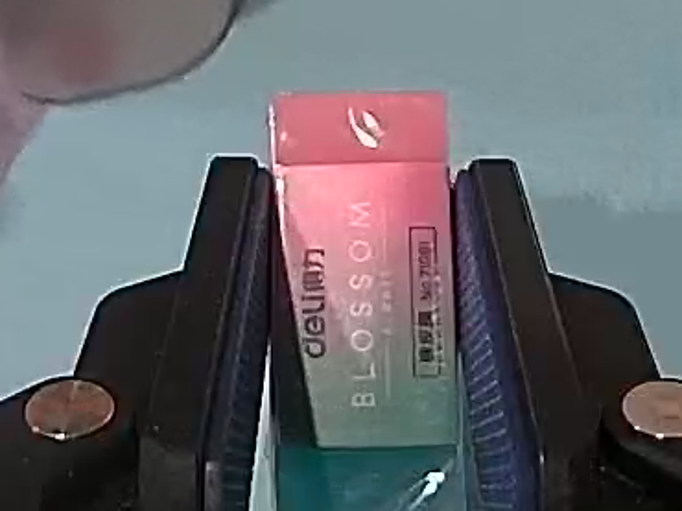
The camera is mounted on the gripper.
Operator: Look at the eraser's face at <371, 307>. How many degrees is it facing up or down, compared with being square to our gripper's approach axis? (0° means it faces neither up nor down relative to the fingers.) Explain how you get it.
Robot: Normal (right, down, forward): x=-0.01, y=0.04, z=-1.00
Fingers: x=0.01, y=-0.54, z=0.84
Result: Up by 30 deg.
